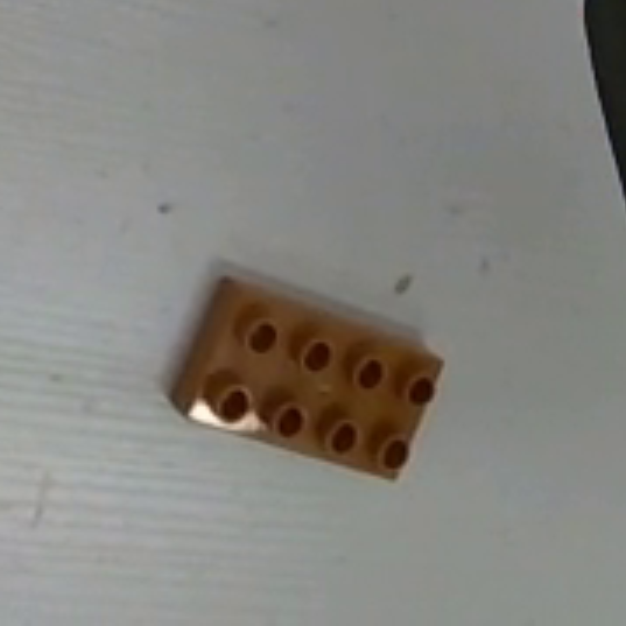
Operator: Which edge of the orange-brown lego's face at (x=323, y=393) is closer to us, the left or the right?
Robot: Left.
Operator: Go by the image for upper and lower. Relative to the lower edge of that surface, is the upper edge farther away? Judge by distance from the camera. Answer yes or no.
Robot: No.
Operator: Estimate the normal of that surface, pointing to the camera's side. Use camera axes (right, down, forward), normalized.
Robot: (0.45, 0.36, -0.82)
